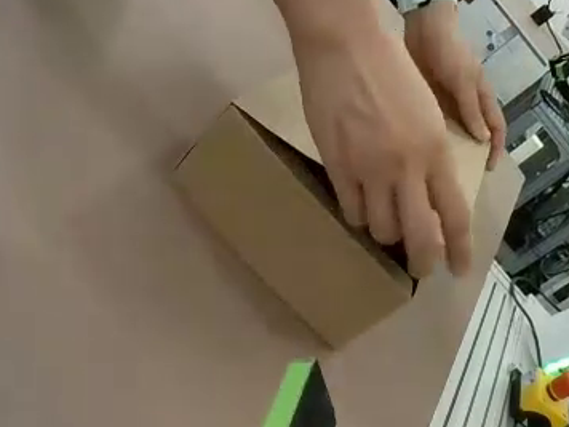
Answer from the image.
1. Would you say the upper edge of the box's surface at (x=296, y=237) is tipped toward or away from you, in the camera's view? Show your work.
Normal (right, down, forward): (-0.42, 0.43, -0.80)
Result: toward me
